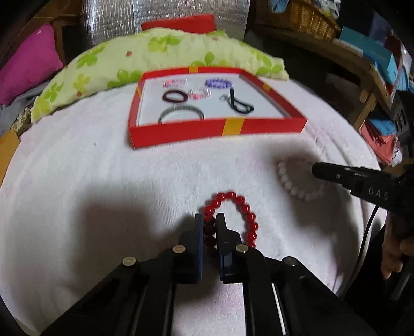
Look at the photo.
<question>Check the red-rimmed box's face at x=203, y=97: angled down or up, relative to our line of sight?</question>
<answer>up</answer>
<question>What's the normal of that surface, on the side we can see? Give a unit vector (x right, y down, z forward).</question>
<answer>(0.08, -0.63, -0.77)</answer>
